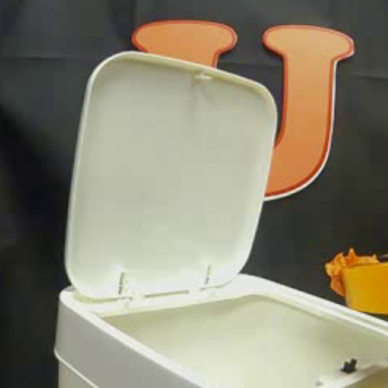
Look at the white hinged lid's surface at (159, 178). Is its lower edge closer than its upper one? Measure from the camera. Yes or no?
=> No.
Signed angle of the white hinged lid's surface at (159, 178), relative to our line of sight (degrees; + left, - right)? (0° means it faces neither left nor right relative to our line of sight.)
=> -40
